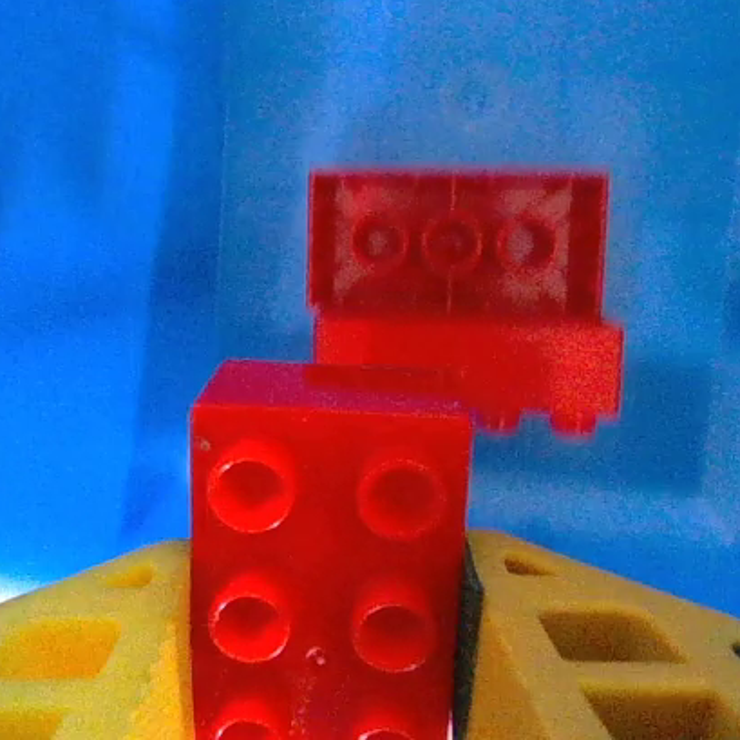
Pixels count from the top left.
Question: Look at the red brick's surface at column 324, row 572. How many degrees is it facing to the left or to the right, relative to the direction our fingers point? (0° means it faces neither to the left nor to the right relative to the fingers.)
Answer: 1° to the left

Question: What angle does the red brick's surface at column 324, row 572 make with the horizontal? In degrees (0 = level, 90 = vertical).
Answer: 9°

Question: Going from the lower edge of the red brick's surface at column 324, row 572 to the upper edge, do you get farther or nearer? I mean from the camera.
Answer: Nearer

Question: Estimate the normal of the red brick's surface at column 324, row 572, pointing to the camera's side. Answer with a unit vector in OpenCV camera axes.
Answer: (0.05, 0.16, -0.99)

